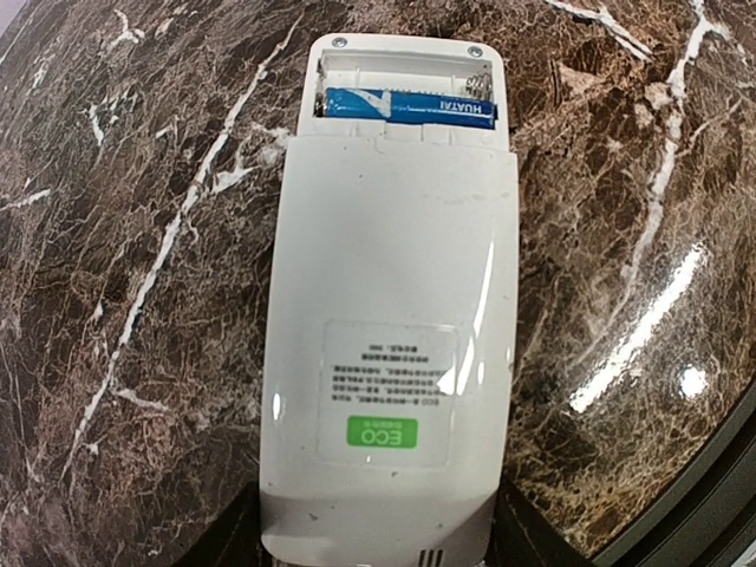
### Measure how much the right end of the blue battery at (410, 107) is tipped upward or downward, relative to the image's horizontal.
down by 5 deg

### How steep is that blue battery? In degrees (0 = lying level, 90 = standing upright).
12 deg

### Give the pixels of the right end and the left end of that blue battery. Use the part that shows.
(495, 117) and (324, 103)

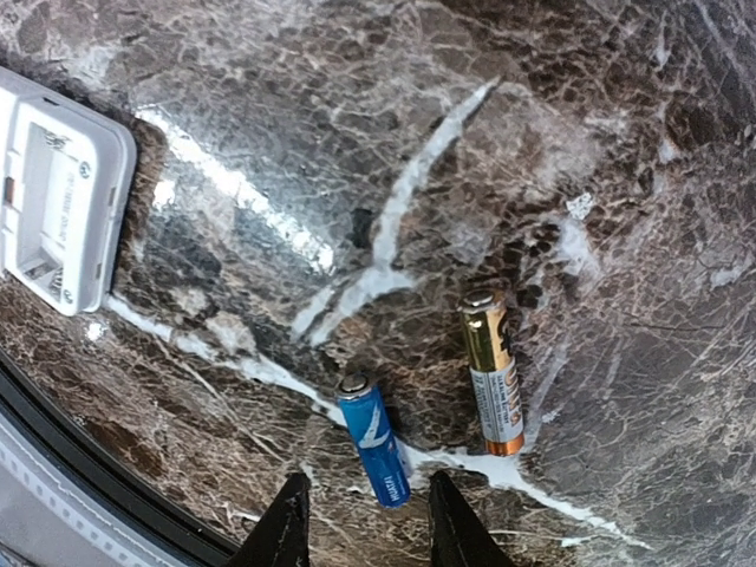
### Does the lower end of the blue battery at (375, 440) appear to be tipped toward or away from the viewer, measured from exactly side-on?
away

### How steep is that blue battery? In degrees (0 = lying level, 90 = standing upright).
2 deg

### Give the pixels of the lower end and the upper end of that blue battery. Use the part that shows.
(400, 506) and (350, 374)

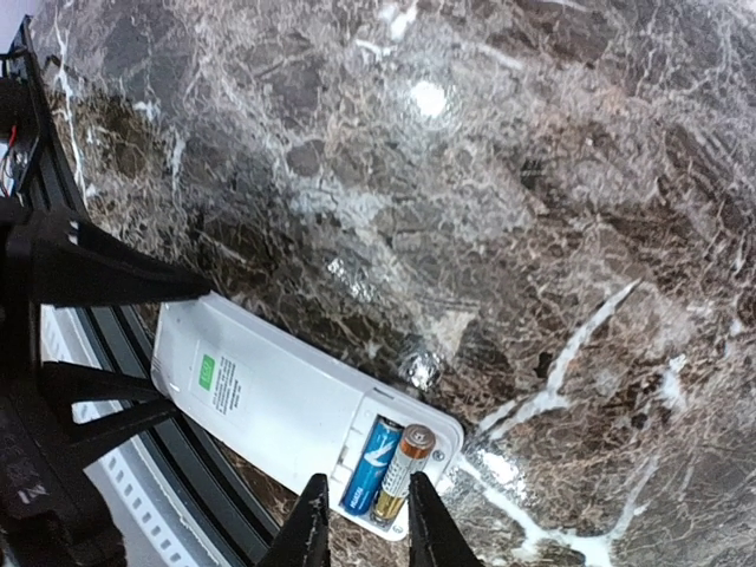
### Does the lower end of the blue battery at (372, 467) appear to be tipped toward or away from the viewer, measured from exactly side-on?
away

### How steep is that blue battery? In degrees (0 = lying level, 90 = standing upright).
0 deg

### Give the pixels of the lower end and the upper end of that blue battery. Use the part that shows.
(351, 514) and (391, 421)

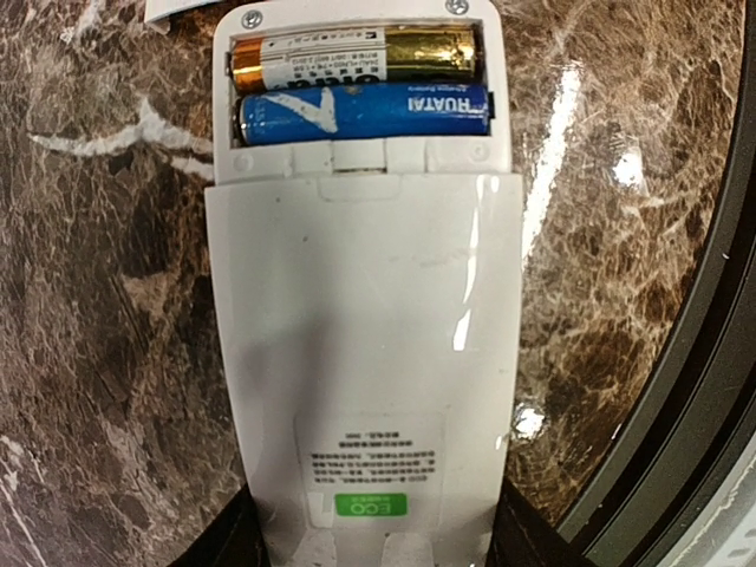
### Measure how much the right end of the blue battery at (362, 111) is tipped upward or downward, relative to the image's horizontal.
up by 3 deg

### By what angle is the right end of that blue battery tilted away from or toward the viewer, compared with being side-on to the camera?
toward by 3 deg

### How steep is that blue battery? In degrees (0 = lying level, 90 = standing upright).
2 deg

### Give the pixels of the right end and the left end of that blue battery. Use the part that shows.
(488, 109) and (237, 124)

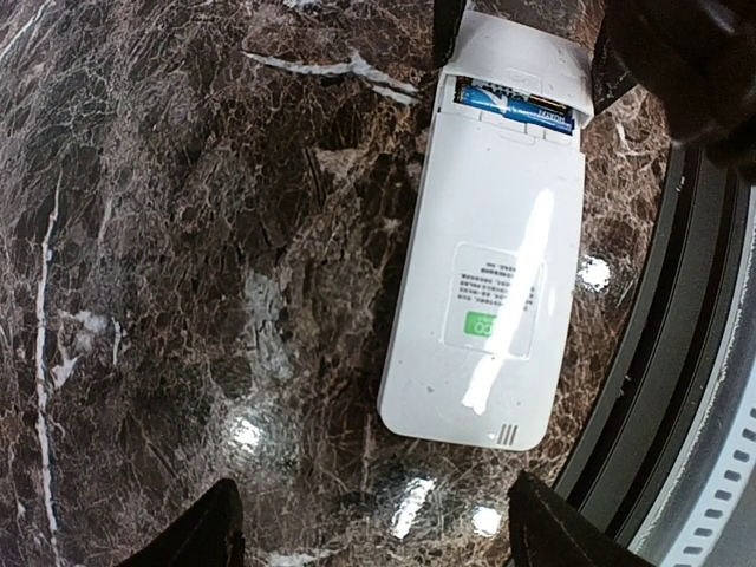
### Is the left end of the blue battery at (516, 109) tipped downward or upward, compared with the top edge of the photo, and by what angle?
up by 17 deg

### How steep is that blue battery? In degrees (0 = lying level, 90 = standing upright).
1 deg

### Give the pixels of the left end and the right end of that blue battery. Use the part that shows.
(458, 92) and (573, 128)

